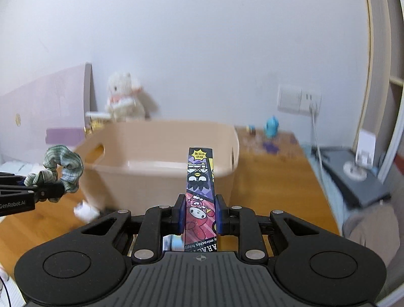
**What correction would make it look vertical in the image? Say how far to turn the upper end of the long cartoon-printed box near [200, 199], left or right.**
turn it 1 degree left

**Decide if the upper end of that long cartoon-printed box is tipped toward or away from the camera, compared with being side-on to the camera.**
away from the camera

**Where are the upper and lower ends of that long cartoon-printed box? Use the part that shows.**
[201, 147] and [200, 251]

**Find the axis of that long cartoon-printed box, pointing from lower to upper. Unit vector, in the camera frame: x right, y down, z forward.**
(0.00, -0.63, 0.77)

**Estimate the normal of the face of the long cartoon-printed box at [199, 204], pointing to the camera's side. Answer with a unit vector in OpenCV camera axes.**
(0.01, -0.78, -0.63)

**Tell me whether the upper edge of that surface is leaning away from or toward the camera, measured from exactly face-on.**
away from the camera

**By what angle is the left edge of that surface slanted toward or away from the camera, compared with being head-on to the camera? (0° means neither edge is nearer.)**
0 degrees

